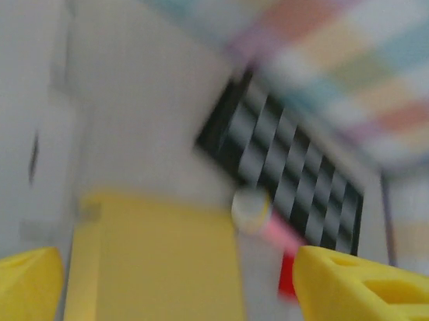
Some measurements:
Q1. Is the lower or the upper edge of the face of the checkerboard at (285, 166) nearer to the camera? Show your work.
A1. Normal (right, down, forward): [0.65, -0.24, -0.72]
Result: Lower.

